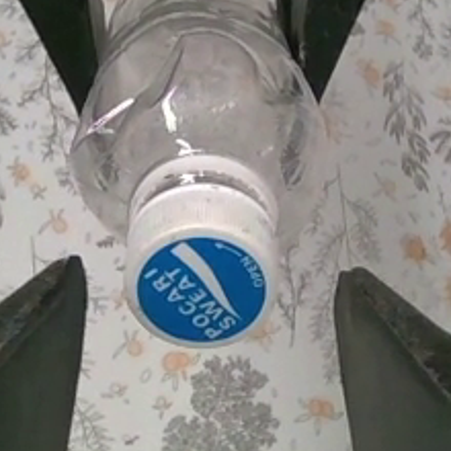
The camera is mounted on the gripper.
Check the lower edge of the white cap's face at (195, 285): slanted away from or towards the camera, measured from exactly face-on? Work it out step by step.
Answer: Normal (right, down, forward): [0.03, 0.52, -0.85]
Result: away
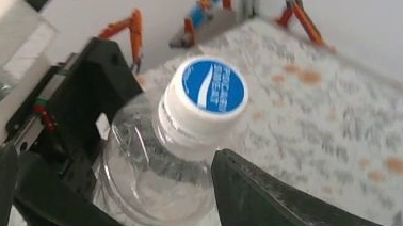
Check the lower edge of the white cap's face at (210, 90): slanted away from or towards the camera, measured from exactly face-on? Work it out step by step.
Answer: Normal (right, down, forward): [0.27, -0.39, -0.88]
Result: towards
